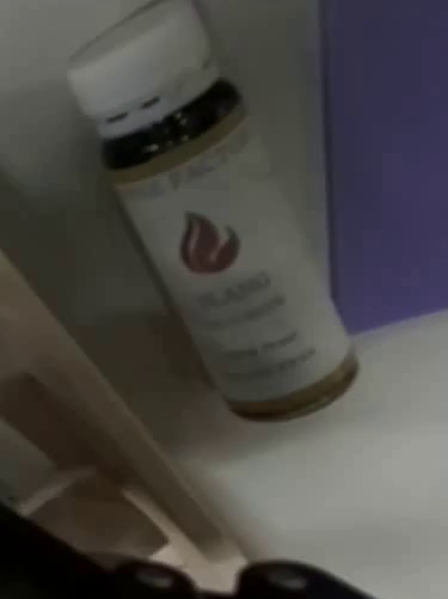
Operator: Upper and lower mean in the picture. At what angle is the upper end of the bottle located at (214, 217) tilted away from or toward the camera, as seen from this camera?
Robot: Toward the camera by 19°.
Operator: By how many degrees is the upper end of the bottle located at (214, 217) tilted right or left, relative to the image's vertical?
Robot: Left by 26°.
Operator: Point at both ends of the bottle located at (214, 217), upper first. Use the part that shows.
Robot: (121, 21) and (308, 412)
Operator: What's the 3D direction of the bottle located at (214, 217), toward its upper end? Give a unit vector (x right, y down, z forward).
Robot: (-0.39, -0.84, -0.39)
